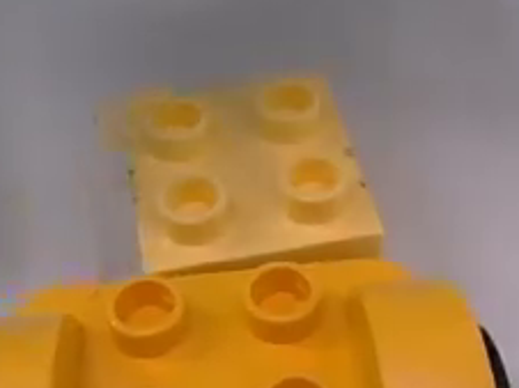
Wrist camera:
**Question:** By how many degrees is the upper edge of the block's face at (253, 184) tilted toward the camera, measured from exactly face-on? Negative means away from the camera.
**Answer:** -45

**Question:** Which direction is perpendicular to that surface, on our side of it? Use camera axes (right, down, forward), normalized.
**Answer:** (-0.04, -0.70, -0.71)

